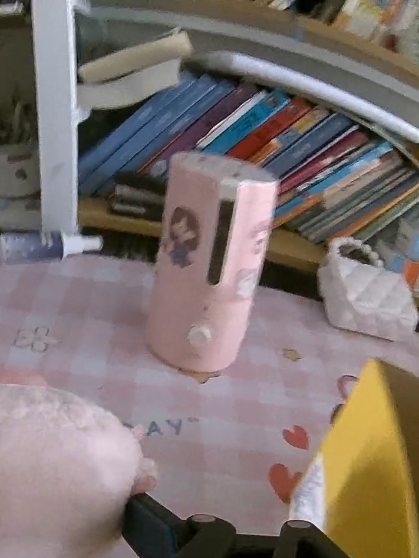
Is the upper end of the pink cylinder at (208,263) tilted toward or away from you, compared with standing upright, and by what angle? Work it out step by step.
Ends: upper (222,156); lower (186,370)
Axis, lower to upper (right, down, forward): (0.19, -0.89, -0.41)
Up: (0.22, -0.88, -0.43)
Result: away by 1 deg
